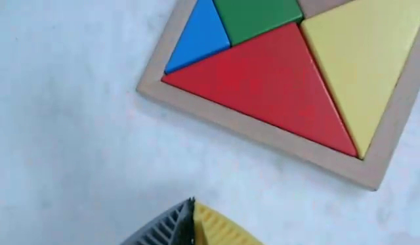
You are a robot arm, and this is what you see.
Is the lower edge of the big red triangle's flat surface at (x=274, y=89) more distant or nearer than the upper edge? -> Nearer.
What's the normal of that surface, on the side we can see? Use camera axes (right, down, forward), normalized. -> (-0.13, -0.26, -0.96)
